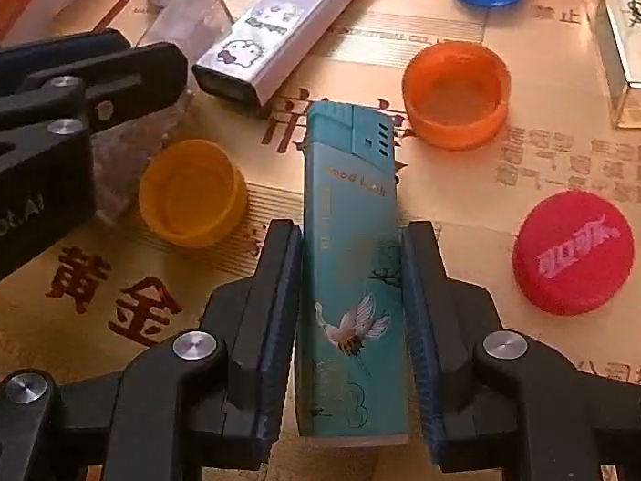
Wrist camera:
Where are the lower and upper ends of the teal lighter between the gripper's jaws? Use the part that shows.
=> (347, 446) and (352, 101)
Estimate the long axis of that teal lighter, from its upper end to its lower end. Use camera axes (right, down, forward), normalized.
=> (-0.04, 0.94, -0.33)
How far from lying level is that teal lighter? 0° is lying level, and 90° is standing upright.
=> 1°.
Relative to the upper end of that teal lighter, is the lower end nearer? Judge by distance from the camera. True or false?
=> True.
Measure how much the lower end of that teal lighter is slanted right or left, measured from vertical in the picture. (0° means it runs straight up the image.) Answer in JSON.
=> {"direction": "left", "degrees": 1}
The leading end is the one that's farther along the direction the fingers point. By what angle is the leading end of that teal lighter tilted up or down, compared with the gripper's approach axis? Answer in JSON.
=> {"direction": "up", "degrees": 41}
